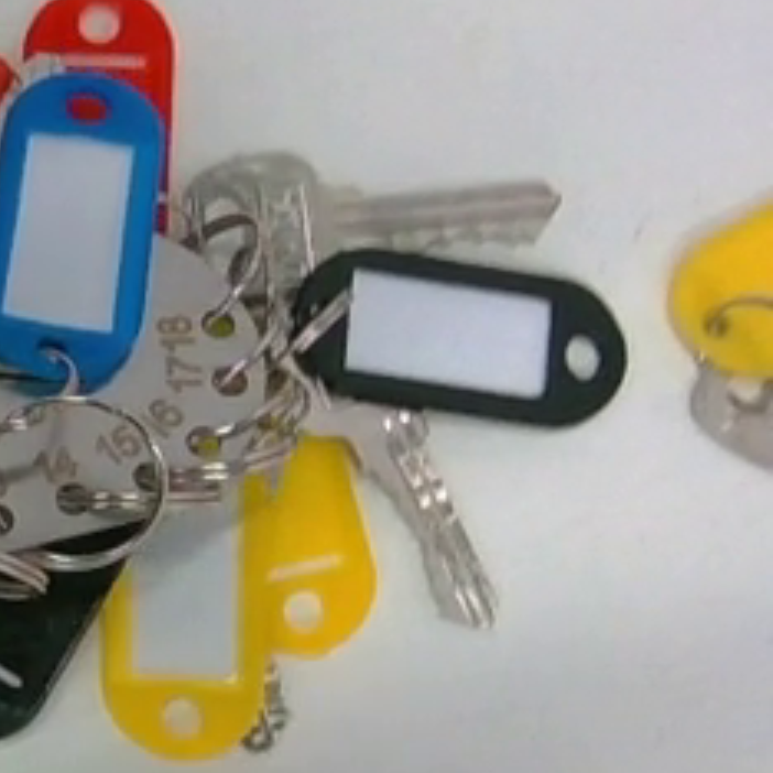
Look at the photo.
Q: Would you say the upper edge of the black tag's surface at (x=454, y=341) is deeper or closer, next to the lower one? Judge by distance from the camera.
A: Deeper.
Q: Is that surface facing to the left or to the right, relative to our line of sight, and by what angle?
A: To the right by 31 degrees.
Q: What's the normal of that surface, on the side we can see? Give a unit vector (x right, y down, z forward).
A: [0.47, -0.12, -0.87]
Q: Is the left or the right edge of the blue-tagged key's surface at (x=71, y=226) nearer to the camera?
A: The left edge.
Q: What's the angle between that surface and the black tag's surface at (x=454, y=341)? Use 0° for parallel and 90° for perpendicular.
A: 13 degrees.
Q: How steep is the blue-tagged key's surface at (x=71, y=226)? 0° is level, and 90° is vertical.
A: 12 degrees.
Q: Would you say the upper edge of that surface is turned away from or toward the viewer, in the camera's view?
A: Away from the viewer.
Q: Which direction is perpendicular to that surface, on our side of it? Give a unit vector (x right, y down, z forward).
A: [0.39, -0.32, -0.86]
